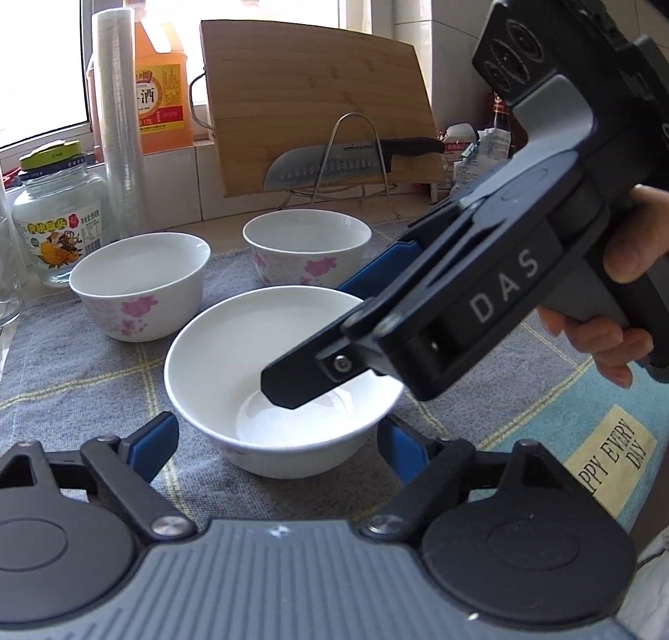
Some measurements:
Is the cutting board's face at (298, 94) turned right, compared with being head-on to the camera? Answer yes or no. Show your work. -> Normal (right, down, forward): (0.50, 0.15, -0.85)
Result: Yes
